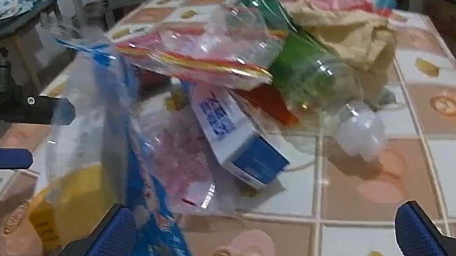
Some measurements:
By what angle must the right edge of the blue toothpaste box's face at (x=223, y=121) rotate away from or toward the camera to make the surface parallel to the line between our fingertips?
turn it away from the camera by 34°
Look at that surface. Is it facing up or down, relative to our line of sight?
up
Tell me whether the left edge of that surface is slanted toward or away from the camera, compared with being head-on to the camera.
away
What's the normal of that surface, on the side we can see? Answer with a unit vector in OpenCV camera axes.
[-0.63, -0.46, -0.62]
